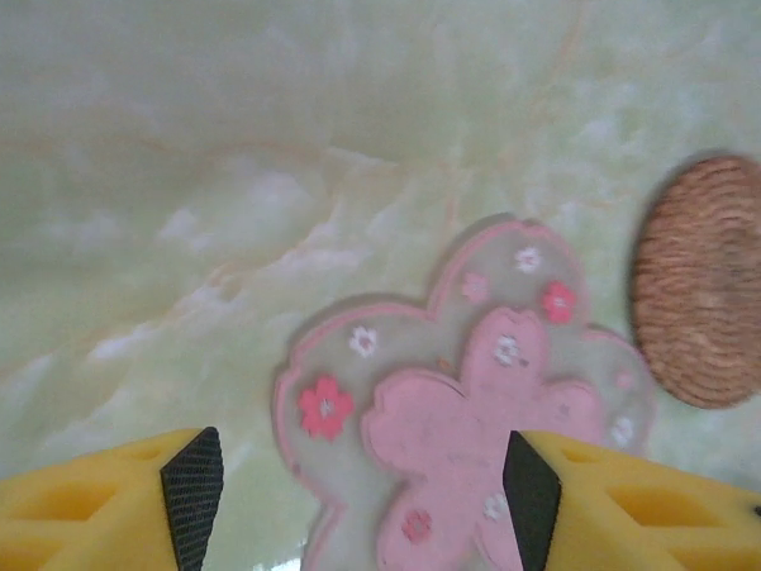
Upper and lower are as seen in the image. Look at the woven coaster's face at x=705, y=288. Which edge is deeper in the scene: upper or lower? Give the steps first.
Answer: Normal (right, down, forward): (0.41, 0.11, -0.90)
Result: Lower.
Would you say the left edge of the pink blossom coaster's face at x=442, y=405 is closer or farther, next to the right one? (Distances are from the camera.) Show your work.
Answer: Normal (right, down, forward): (0.41, 0.10, -0.91)
Result: Closer.
